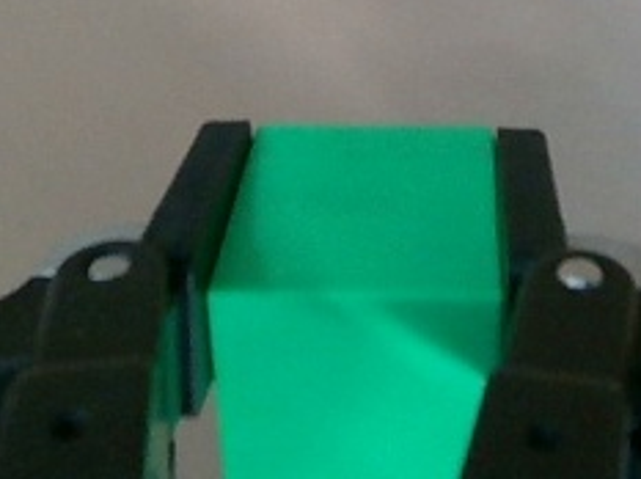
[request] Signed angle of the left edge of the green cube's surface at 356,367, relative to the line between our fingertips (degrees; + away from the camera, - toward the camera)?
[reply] 1
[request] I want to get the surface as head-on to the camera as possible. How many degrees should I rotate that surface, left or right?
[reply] turn it right by 6 degrees
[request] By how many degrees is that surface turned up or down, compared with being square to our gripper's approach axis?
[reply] down by 10 degrees
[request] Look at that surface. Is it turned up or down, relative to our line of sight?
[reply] down
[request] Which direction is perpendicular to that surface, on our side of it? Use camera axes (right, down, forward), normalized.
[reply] [-0.11, 0.58, -0.81]
